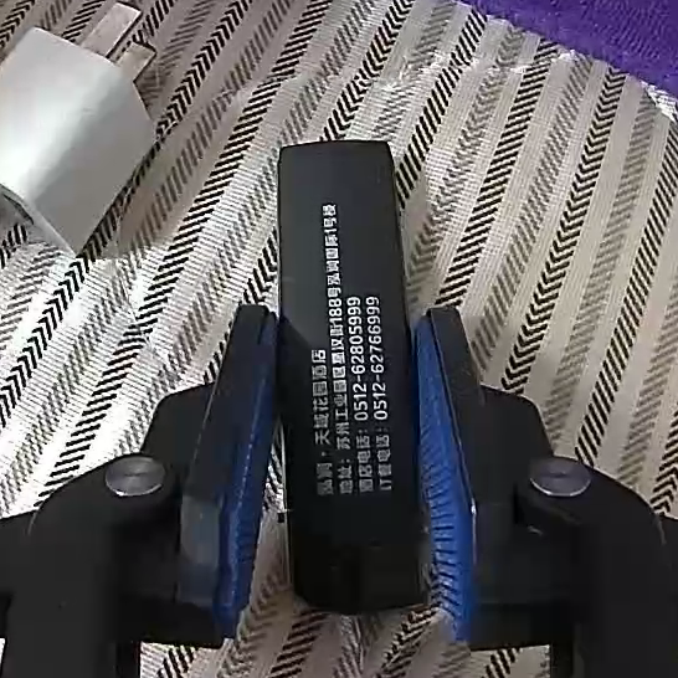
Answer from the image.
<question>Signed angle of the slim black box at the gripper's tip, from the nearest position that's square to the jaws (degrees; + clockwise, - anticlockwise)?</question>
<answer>-5</answer>
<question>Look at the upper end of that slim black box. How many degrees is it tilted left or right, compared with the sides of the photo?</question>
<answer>3 deg left</answer>
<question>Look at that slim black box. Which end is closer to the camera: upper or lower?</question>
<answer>Lower</answer>
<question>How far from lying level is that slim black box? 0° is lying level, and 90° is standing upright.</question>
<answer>0 deg</answer>
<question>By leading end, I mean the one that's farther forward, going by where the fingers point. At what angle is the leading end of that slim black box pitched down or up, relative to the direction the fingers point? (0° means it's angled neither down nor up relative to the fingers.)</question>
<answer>47 deg up</answer>
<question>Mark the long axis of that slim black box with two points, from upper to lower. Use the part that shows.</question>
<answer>(333, 141) and (362, 613)</answer>
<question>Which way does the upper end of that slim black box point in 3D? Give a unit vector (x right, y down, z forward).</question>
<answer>[-0.05, -0.97, 0.23]</answer>
